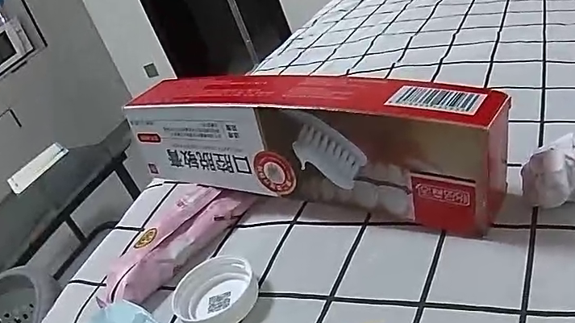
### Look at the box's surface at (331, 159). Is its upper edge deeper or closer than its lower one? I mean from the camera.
closer

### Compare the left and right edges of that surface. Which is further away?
the left edge

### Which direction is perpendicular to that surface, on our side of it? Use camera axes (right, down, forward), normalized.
[-0.55, 0.50, -0.67]

